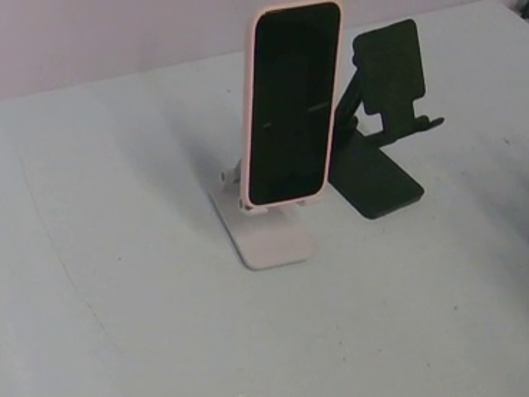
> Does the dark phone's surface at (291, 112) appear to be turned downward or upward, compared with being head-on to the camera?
Downward.
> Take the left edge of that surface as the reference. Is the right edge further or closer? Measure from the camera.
Further.
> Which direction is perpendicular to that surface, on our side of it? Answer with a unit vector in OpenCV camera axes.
(0.46, 0.27, -0.85)
